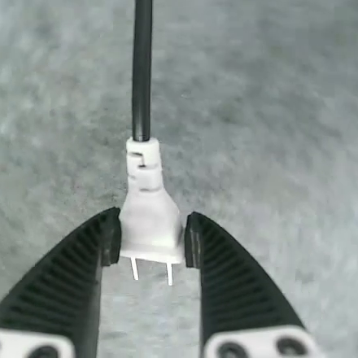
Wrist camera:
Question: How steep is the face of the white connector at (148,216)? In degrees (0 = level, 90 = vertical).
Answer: 3°

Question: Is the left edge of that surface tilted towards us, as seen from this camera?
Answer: no

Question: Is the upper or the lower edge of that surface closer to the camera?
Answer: the upper edge

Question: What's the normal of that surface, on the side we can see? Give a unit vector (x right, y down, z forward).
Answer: [-0.08, 0.49, -0.87]

